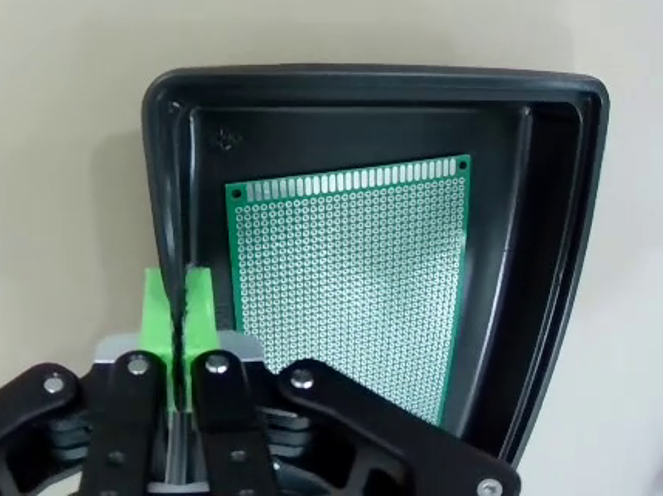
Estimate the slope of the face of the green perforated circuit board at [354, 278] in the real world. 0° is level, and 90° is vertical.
1 degree.

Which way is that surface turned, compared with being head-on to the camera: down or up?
Down.

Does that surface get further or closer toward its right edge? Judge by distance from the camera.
Further.

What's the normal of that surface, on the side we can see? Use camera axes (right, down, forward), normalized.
[0.30, 0.41, -0.86]

